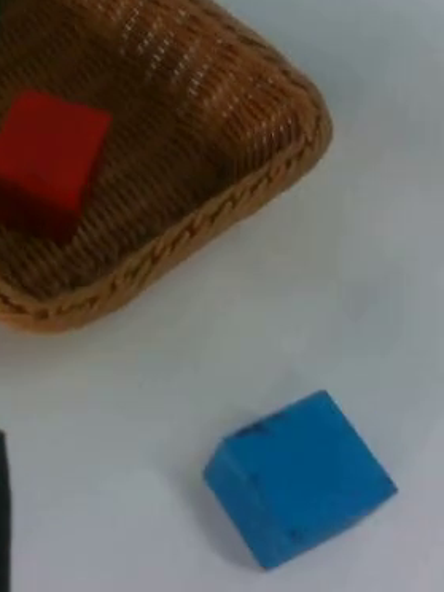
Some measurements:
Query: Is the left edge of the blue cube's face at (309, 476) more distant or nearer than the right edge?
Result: nearer
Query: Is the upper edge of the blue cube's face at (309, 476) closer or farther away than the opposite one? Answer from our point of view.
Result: farther away
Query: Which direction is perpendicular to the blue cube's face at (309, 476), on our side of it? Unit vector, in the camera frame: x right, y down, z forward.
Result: x=0.17, y=-0.45, z=-0.88
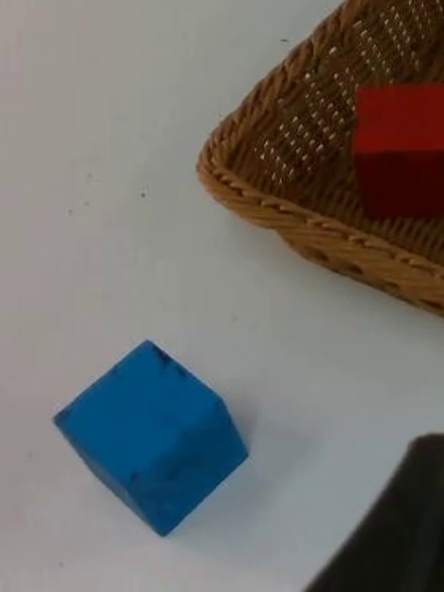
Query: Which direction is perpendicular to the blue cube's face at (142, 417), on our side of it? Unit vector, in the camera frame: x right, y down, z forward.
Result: x=-0.24, y=-0.59, z=-0.77
